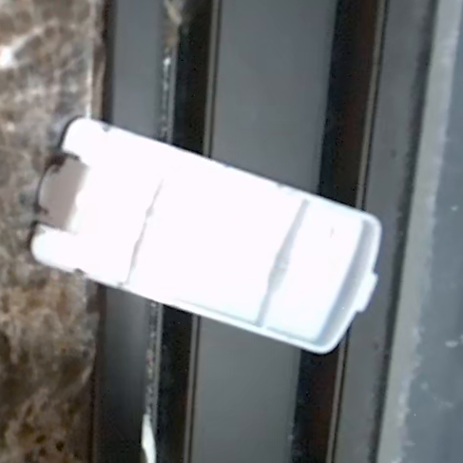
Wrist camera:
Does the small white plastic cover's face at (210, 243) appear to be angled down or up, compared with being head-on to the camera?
Down.
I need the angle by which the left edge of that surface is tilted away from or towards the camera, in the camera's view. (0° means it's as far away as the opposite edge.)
25 degrees towards.
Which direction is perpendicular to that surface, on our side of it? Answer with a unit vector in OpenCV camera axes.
[0.44, 0.17, -0.88]
